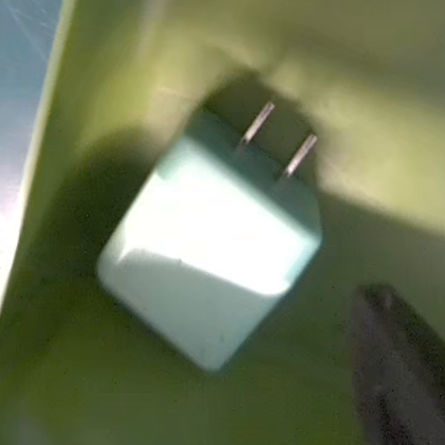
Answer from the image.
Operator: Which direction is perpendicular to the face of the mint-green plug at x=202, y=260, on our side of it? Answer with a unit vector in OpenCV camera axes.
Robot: [-0.05, 0.39, -0.92]
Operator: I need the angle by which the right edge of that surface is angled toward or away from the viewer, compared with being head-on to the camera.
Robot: 5° toward the viewer
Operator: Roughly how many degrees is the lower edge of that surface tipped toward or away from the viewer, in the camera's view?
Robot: 26° away from the viewer
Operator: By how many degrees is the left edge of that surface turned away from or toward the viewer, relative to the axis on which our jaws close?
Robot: 9° away from the viewer
